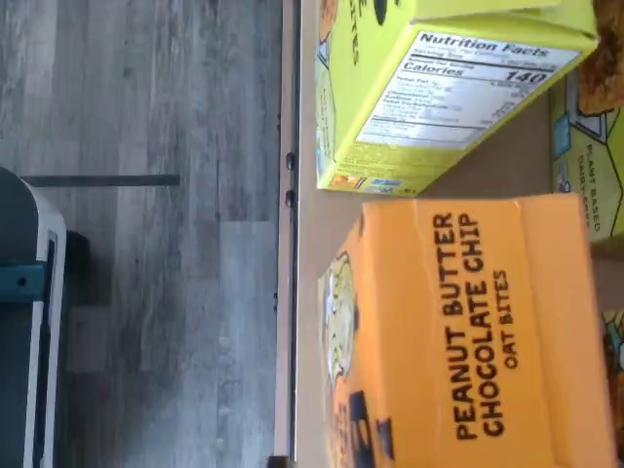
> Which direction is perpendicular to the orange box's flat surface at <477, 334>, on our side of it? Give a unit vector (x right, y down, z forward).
x=-0.01, y=-0.22, z=-0.98
